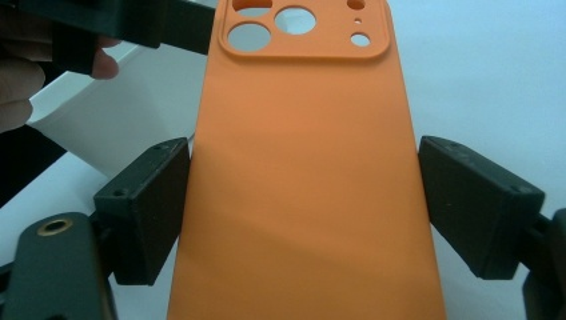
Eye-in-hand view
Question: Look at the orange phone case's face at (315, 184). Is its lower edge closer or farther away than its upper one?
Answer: Closer.

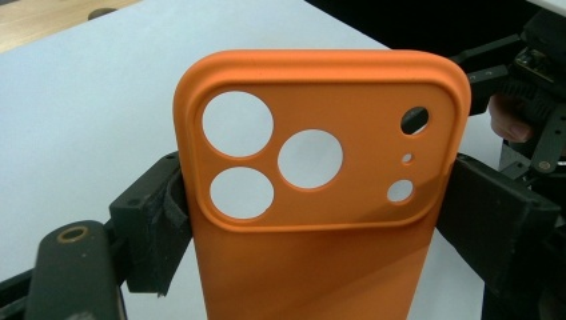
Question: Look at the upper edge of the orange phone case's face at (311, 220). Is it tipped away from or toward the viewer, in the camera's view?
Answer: Toward.

